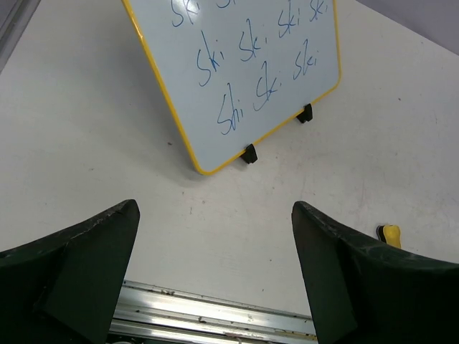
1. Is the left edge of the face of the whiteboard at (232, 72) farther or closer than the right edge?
closer
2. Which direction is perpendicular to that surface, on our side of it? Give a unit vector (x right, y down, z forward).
[0.59, 0.29, -0.75]
